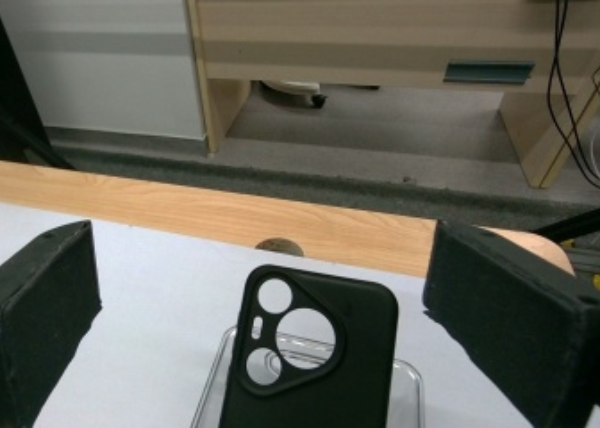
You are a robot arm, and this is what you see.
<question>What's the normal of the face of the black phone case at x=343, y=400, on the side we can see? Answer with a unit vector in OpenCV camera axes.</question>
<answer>[-0.07, -0.27, -0.96]</answer>
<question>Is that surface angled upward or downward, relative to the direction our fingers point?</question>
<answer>Up.</answer>
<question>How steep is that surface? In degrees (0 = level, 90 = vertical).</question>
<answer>34 deg.</answer>
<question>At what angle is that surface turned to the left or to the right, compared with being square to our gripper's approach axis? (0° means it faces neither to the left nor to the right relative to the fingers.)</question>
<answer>Left by 17 deg.</answer>
